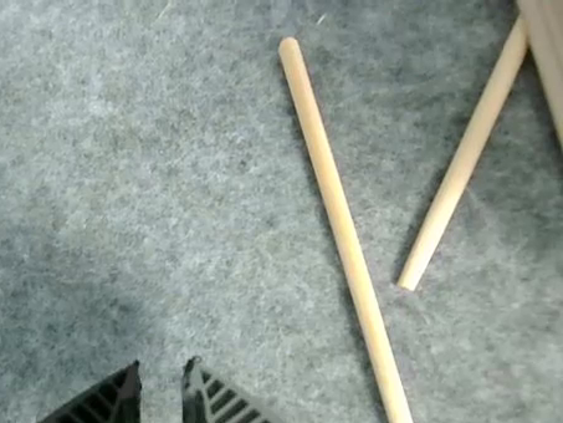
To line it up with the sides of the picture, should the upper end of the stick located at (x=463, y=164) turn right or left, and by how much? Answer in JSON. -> {"turn": "left", "degrees": 25}
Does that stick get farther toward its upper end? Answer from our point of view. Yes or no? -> Yes
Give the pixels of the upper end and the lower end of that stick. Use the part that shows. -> (x=528, y=20) and (x=404, y=288)
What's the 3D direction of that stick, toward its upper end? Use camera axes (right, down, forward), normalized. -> x=0.40, y=-0.89, z=0.21
